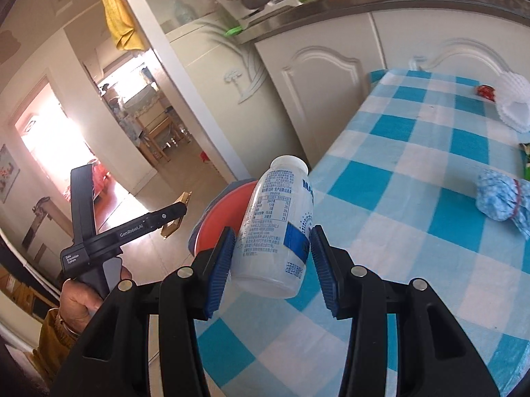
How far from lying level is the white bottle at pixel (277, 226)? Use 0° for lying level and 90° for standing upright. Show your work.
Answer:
Ends: lower (259, 295); upper (293, 156)
Axis, upper to lower (right, down, forward): [-0.24, 0.76, -0.60]
Up: [-0.43, -0.62, -0.66]
Result: 2 deg
